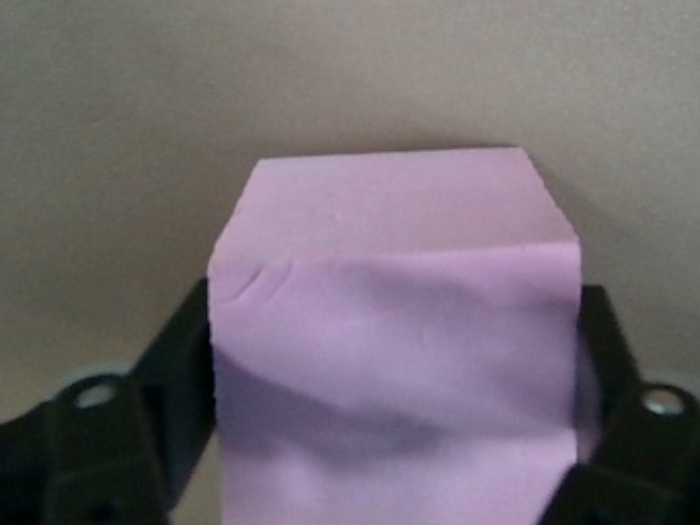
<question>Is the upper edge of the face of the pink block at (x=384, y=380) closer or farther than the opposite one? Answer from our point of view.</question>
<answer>closer</answer>
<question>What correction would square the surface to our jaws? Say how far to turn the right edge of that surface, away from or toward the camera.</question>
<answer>turn it toward the camera by 8 degrees</answer>
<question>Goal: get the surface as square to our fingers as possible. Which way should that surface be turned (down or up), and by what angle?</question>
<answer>turn it up by 1 degree</answer>
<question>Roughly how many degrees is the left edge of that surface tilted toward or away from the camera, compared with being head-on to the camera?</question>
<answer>toward the camera by 4 degrees</answer>
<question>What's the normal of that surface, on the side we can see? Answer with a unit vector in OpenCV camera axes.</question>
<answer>[0.01, 0.37, -0.93]</answer>
